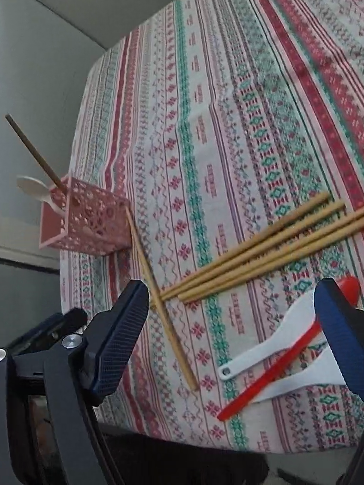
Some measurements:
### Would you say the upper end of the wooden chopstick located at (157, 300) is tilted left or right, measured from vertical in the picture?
Left.

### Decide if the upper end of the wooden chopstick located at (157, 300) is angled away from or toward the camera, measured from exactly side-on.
Away.

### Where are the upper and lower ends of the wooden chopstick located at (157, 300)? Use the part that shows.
(126, 207) and (196, 390)

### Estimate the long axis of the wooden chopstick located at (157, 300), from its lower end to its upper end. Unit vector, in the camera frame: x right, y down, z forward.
[-0.35, -0.83, 0.44]

